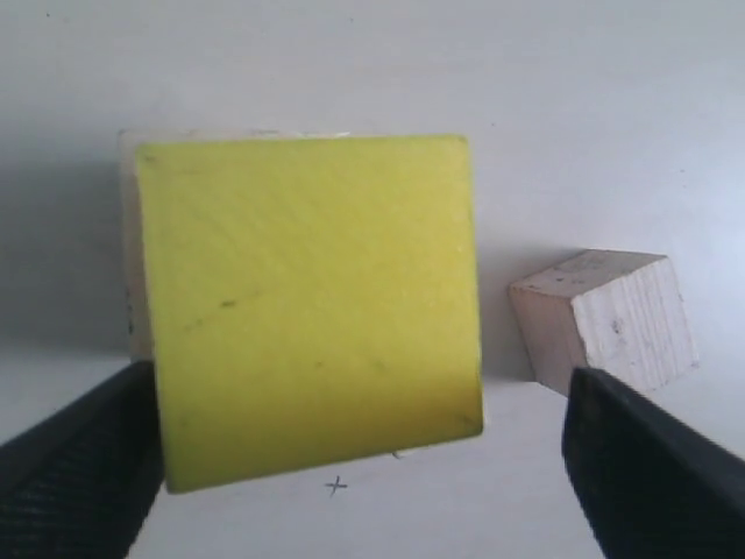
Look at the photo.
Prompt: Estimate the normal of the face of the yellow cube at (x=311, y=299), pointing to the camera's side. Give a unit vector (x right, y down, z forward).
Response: (0.26, 0.10, -0.96)

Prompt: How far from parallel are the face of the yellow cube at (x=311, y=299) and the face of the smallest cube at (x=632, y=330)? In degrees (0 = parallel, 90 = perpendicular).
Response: 0°

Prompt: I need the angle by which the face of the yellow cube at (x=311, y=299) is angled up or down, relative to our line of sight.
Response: down by 8°

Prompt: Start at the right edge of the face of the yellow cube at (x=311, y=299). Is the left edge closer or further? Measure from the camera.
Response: closer

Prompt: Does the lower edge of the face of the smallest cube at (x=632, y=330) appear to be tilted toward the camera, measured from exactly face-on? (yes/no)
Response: no

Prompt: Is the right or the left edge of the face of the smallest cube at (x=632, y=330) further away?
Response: right

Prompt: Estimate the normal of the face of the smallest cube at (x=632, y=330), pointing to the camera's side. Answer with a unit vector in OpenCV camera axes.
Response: (0.25, 0.09, -0.96)

